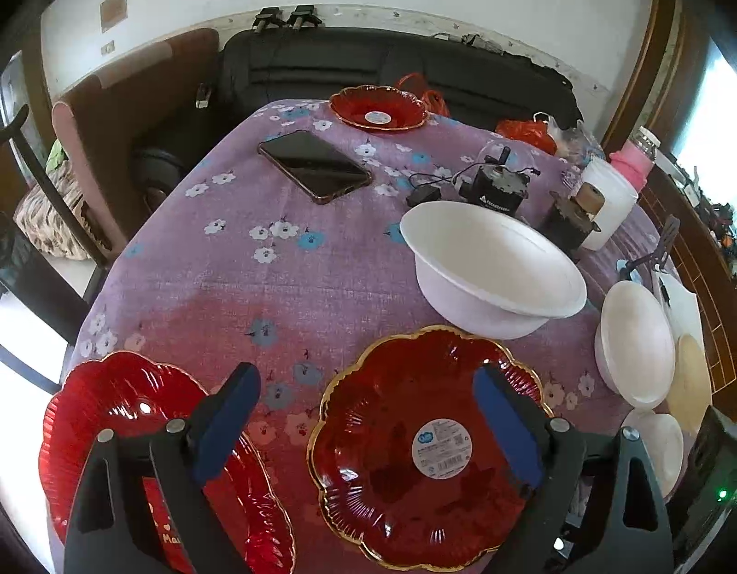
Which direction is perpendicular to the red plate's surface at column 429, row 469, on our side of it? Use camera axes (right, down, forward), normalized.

(0.12, -0.55, -0.83)

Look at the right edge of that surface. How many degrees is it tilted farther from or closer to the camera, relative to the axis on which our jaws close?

farther by 6°

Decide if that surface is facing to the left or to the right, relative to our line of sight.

right

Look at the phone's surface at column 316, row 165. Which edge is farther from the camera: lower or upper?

upper

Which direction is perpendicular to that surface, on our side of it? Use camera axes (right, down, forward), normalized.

(0.13, -0.53, -0.84)

